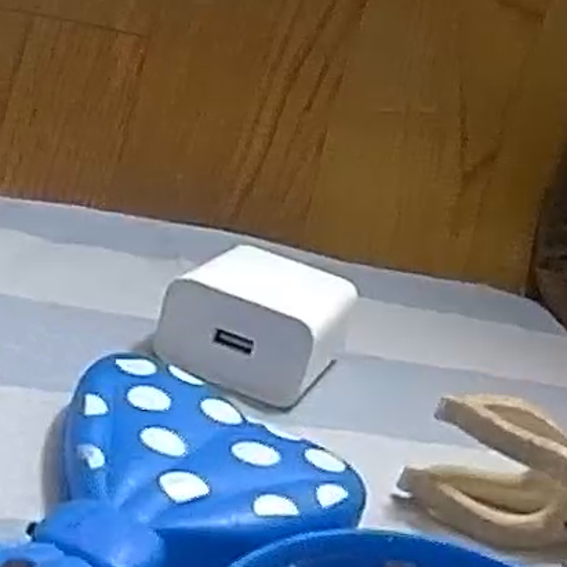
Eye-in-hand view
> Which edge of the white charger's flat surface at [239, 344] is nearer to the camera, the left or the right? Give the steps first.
Normal (right, down, forward): [-0.25, 0.07, -0.97]
Result: Right
